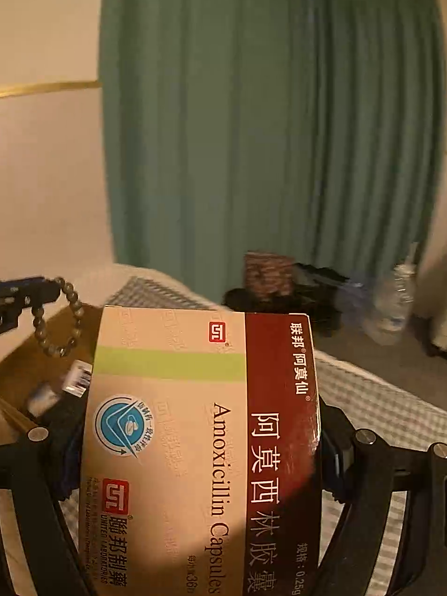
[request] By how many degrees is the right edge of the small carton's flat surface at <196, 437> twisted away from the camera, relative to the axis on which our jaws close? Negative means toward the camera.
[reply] 1
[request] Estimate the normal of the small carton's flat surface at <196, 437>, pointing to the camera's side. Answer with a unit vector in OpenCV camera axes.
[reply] [0.08, -0.55, -0.83]
